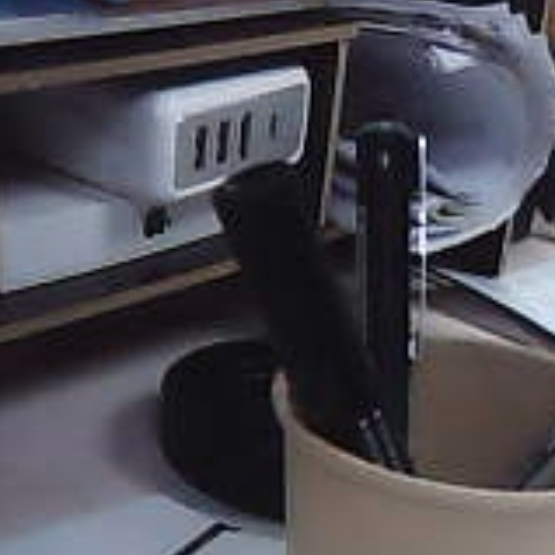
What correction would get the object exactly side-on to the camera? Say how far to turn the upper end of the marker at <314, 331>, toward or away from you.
turn it 24 degrees away from me
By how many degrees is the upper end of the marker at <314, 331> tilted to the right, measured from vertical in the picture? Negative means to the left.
-24
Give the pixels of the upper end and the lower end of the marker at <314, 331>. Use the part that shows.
<242, 173> and <382, 480>
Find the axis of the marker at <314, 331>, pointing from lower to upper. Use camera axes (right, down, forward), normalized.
x=-0.40, y=-0.84, z=-0.37
